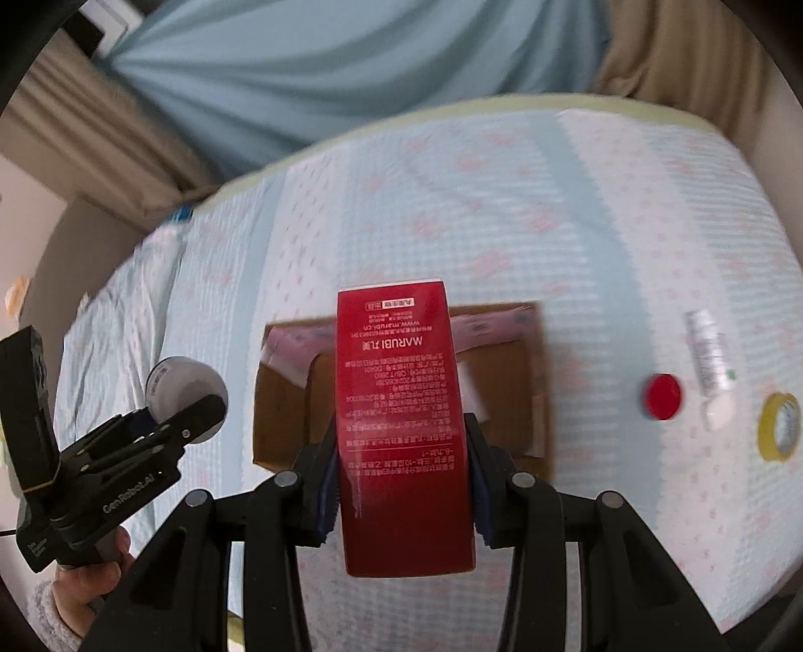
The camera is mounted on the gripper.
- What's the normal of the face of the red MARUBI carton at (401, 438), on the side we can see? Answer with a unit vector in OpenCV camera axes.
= x=-0.06, y=-0.37, z=-0.93
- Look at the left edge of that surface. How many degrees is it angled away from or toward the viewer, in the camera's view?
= away by 3 degrees
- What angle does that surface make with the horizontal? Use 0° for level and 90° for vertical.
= 16 degrees
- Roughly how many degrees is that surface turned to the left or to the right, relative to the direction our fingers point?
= left by 5 degrees
